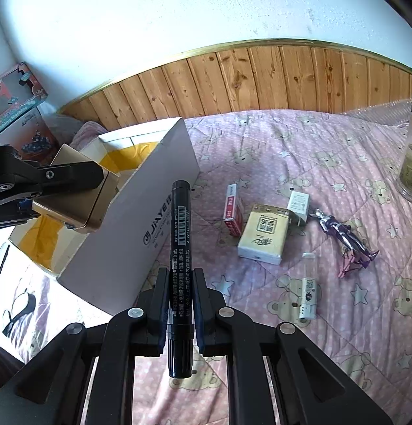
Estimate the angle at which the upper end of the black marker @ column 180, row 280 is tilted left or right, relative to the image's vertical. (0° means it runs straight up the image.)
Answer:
0°
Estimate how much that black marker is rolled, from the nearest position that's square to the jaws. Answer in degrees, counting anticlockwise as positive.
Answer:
0
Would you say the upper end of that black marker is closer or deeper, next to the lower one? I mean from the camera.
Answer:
Deeper
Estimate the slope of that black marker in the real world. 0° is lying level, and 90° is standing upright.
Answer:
12°
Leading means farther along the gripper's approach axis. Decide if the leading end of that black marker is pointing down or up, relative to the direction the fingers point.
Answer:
Up
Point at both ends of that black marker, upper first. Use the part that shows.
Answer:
column 180, row 180 and column 180, row 378
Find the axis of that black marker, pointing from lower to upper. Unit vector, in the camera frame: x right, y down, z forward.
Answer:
(-0.06, -0.85, 0.52)
